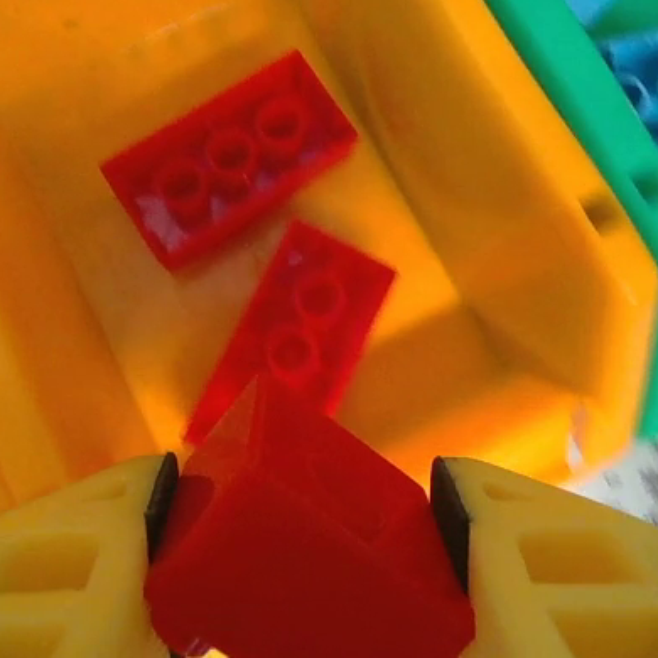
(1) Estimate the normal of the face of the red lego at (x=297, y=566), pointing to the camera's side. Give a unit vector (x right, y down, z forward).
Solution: [0.04, 0.25, -0.97]
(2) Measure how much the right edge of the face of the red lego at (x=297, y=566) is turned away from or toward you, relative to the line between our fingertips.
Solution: 0 degrees
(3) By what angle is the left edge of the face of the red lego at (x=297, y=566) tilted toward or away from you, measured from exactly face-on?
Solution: 0 degrees
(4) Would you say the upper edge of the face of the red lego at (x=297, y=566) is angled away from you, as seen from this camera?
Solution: no
